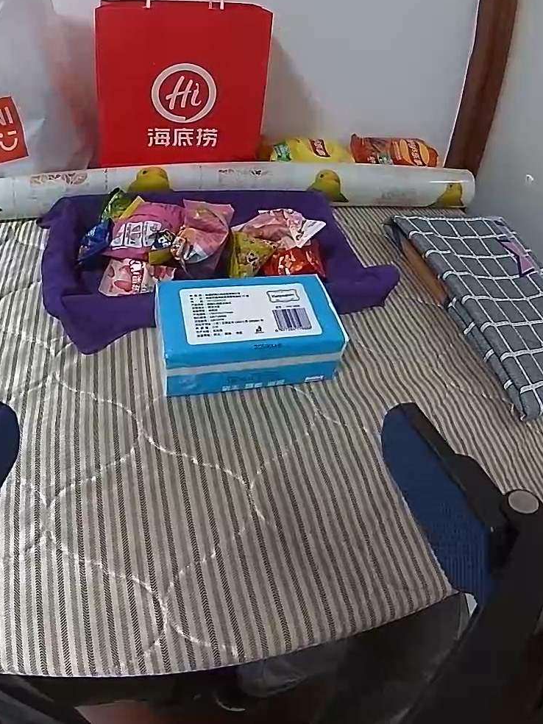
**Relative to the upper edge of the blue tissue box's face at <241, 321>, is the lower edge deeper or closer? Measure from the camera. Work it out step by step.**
Normal (right, down, forward): x=0.17, y=-0.61, z=-0.77
Result: Closer.

